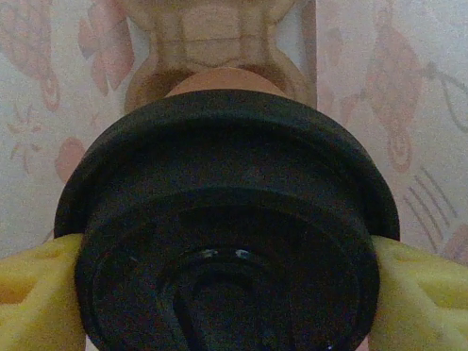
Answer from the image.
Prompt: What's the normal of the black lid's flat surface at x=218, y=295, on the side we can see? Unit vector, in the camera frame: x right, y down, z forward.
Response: [0.05, 0.50, -0.86]

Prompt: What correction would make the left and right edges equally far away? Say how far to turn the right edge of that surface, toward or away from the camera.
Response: turn it toward the camera by 1°

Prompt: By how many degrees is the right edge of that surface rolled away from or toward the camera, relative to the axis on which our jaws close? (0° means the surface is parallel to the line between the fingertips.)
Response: away from the camera by 2°

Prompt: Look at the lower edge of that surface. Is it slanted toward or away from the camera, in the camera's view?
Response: away from the camera

